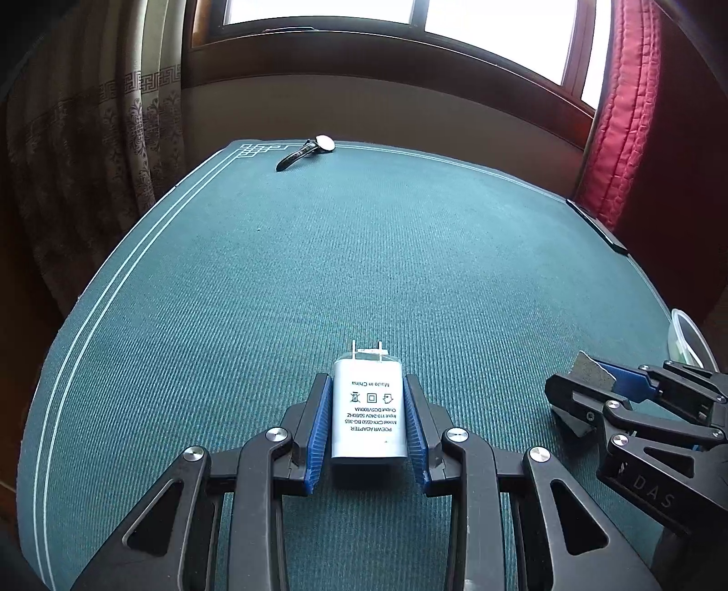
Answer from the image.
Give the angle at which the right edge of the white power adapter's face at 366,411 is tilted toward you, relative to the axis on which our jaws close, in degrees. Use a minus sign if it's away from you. -5
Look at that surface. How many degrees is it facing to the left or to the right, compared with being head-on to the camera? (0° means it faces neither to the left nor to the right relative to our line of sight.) Right by 7 degrees.
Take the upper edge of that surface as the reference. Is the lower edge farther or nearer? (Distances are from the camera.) Nearer.
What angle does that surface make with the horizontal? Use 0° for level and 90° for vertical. 4 degrees.
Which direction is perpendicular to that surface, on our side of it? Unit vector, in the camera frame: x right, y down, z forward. [0.10, -0.65, -0.75]
